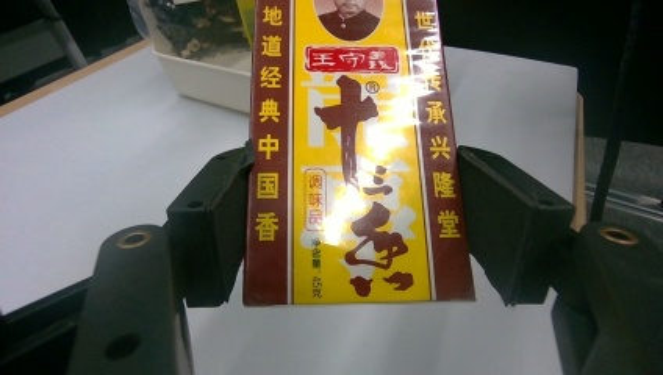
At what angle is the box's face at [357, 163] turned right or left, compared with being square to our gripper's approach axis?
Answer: right by 5°
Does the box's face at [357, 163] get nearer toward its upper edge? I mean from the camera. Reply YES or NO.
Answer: NO
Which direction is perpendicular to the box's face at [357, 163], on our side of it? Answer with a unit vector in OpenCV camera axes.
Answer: (0.07, -0.26, -0.96)
